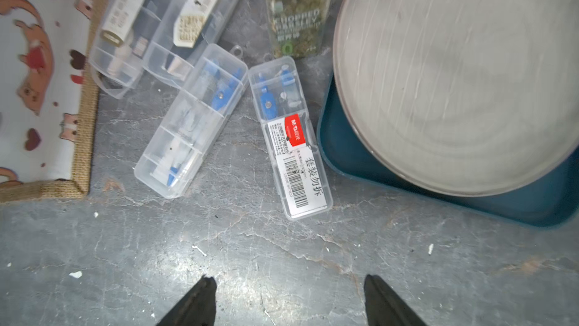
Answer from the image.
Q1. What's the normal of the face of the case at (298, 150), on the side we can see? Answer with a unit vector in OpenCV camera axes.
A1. (-0.05, -0.08, -1.00)

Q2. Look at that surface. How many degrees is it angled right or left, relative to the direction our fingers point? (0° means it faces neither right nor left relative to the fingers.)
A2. 3 degrees left

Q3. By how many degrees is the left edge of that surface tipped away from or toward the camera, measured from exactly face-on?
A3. 0 degrees

